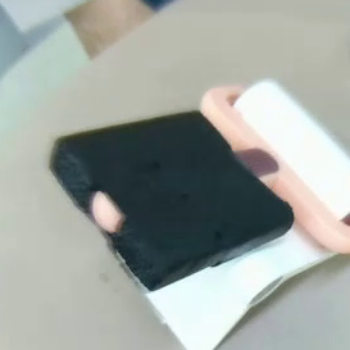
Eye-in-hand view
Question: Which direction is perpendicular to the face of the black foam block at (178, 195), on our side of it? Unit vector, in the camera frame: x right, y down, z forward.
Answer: x=0.34, y=-0.68, z=-0.65

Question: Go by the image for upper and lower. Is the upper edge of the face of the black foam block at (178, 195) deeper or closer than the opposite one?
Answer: deeper

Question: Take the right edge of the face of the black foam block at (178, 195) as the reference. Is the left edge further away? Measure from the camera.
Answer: no

